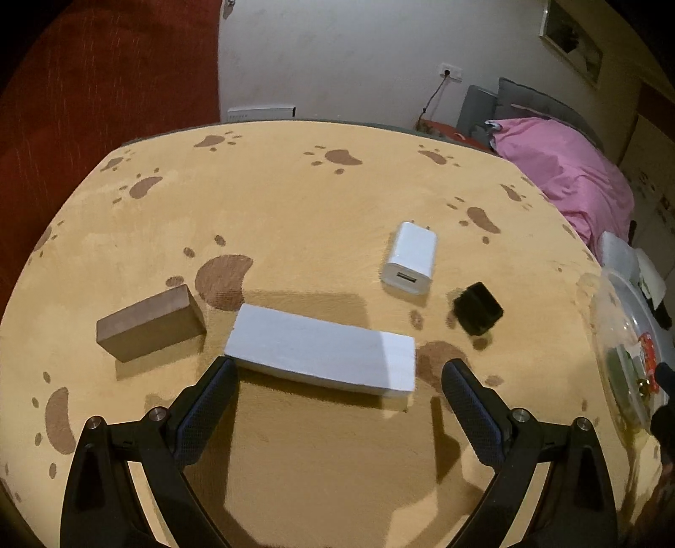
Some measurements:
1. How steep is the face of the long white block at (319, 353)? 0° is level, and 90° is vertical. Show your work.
Normal (right, down, forward): (0.11, -0.61, -0.79)
Up: (0.13, -0.63, -0.76)
Result: 2 deg.
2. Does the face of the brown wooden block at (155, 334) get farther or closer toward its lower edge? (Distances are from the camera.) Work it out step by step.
Normal (right, down, forward): (0.49, 0.68, -0.55)
Result: Farther.
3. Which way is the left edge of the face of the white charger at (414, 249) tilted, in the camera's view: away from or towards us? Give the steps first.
Normal (right, down, forward): (0.12, -0.60, -0.79)
Result: Towards.
